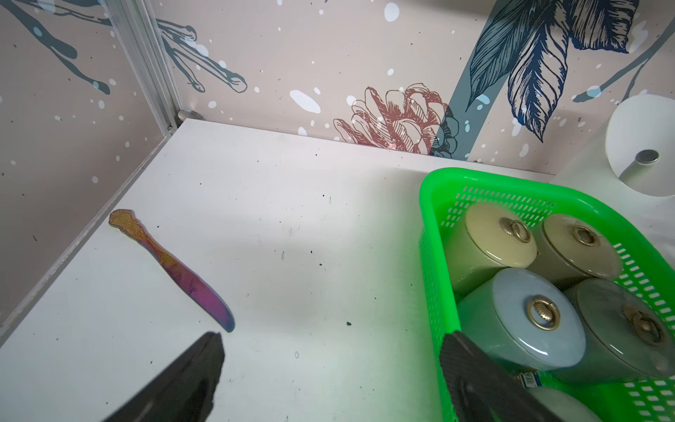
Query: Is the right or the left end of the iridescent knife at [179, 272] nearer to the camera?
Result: the right end
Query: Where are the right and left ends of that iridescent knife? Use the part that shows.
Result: [235, 326] and [114, 210]
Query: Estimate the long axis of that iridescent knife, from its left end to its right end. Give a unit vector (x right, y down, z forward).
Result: (0.83, 0.49, -0.27)
